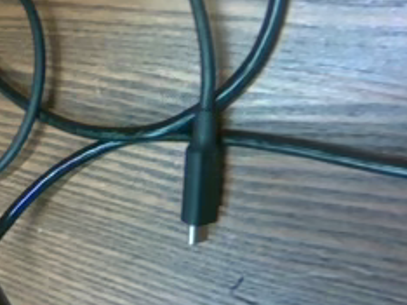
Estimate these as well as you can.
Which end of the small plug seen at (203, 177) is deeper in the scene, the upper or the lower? Lower.
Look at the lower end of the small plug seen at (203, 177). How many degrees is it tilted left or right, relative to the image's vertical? Left by 6 degrees.
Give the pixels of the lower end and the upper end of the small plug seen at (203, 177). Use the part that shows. (195, 246) and (209, 110)
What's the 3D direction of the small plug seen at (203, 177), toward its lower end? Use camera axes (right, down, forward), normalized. x=-0.13, y=0.97, z=0.20
